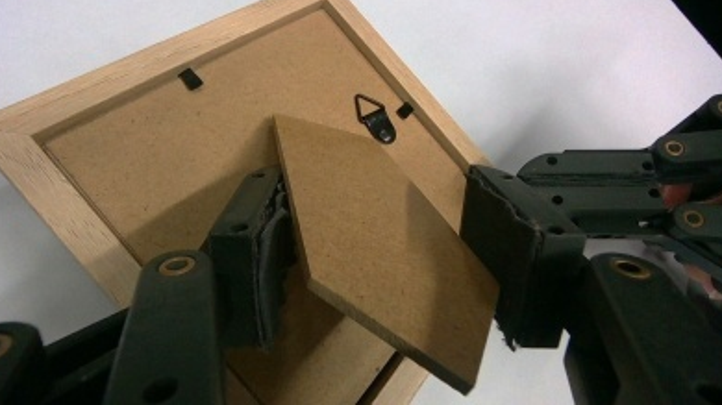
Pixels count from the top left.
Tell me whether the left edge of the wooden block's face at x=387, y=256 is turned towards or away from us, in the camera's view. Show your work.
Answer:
Normal (right, down, forward): (0.35, -0.80, -0.48)
Result: Towards.
